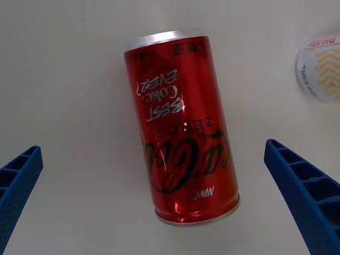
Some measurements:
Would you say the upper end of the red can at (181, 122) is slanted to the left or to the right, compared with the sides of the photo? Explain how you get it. Ends: upper (167, 31); lower (197, 223)
Result: left
